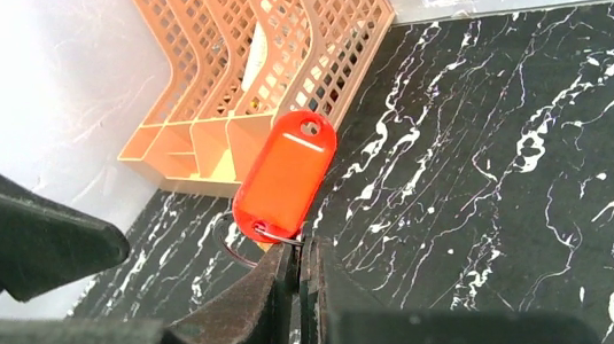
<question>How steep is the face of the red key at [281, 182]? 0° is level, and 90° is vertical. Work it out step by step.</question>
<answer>Normal (right, down, forward): (0.03, -0.37, -0.93)
Up: (-0.57, -0.57, -0.59)
Result: 42°</answer>
